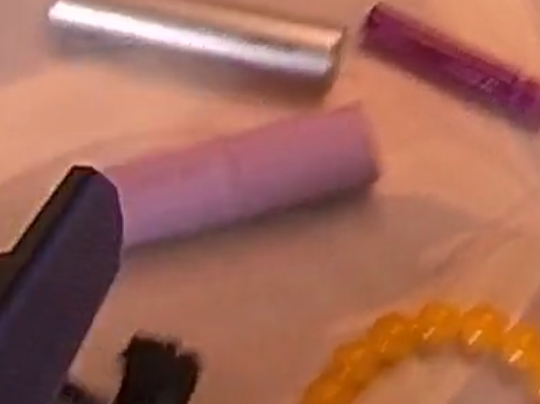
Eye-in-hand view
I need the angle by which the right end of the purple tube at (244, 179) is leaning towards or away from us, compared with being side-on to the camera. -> towards us by 3 degrees
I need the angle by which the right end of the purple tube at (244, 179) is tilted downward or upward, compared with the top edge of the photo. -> upward by 16 degrees
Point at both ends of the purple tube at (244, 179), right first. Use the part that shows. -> (375, 140) and (113, 214)
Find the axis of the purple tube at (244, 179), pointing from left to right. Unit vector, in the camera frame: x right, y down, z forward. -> (0.96, -0.28, -0.04)
